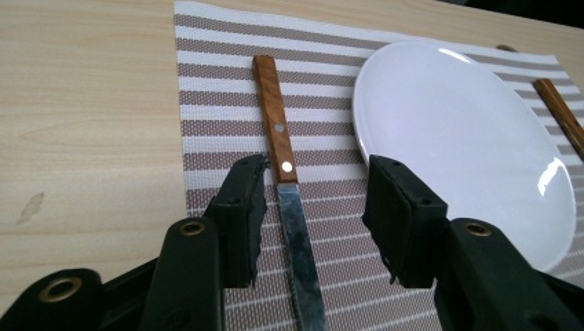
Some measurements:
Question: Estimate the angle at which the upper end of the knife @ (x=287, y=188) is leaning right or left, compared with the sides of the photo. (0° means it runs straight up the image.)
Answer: 11° left

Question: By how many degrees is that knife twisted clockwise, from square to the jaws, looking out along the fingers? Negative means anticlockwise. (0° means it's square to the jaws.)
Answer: -14

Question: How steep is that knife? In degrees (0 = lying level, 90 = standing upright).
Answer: 2°

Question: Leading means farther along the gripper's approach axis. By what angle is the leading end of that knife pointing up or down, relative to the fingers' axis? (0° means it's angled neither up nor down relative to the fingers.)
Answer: 51° up

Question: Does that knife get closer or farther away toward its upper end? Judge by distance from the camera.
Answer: Farther away

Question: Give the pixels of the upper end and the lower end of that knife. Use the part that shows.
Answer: (x=261, y=55) and (x=316, y=330)

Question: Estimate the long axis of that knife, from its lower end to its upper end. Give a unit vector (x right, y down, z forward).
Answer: [-0.19, -0.92, 0.35]

